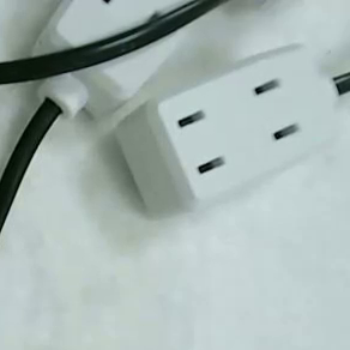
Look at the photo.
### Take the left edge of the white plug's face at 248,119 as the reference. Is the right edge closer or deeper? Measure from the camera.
Deeper.

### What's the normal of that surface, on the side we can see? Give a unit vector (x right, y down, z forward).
[0.46, -0.24, -0.86]

